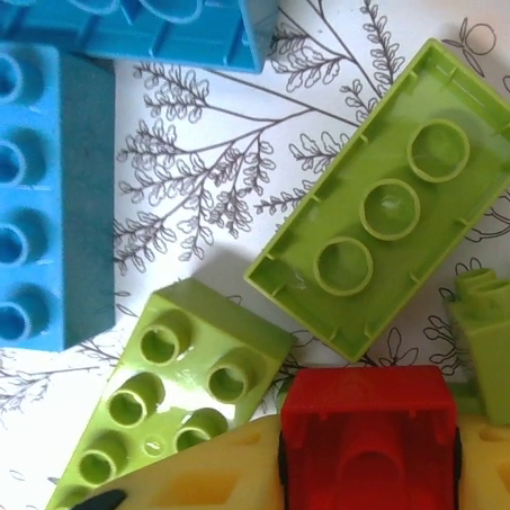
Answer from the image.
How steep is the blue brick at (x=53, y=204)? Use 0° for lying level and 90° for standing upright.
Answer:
2°.
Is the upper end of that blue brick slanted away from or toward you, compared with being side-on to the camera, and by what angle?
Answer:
3° toward me.
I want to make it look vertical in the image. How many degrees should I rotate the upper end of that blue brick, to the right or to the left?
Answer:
Turn it 3° to the left.
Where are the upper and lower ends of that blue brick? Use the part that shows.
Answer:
(x=61, y=49) and (x=46, y=351)
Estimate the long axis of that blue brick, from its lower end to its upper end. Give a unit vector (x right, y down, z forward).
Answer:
[0.10, -0.99, -0.11]
